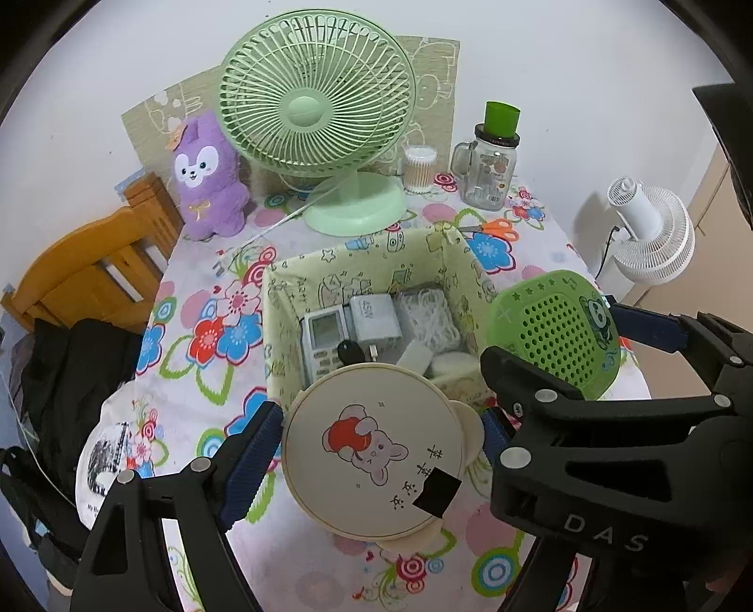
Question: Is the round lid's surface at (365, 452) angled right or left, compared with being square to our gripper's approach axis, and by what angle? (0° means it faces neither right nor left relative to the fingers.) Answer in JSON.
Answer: {"direction": "none", "degrees": 0}

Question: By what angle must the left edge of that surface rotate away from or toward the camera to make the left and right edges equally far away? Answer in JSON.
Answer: {"turn": "toward", "degrees": 2}

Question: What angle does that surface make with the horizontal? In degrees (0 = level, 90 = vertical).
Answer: 8 degrees

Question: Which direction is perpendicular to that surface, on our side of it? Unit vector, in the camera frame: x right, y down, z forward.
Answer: [0.01, -0.47, -0.88]

